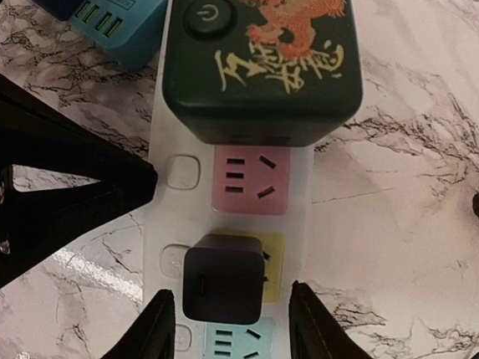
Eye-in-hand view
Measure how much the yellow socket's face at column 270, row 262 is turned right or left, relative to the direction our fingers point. 5° left
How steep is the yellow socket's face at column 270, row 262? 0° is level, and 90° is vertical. 0°
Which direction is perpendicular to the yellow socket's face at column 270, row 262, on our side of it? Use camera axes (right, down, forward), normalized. (-0.03, -0.02, -1.00)
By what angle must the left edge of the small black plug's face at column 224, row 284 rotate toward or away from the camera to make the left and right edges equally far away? turn it 7° toward the camera
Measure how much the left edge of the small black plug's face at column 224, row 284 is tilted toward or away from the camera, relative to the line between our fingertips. 6° away
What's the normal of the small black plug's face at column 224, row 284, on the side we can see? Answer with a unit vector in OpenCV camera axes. (-0.06, -0.06, -1.00)
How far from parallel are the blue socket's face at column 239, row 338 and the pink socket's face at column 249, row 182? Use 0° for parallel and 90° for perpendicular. 0°
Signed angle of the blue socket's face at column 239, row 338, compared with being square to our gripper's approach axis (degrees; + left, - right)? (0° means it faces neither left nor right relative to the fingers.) 5
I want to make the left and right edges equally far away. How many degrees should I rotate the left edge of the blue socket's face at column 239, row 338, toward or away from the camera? turn it 2° toward the camera
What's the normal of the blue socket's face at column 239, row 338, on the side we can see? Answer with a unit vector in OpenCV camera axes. (-0.02, -0.02, -1.00)
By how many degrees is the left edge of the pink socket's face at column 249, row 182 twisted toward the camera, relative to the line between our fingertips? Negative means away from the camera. -4
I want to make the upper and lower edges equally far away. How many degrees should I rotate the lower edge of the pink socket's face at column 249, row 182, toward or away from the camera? turn it 1° away from the camera
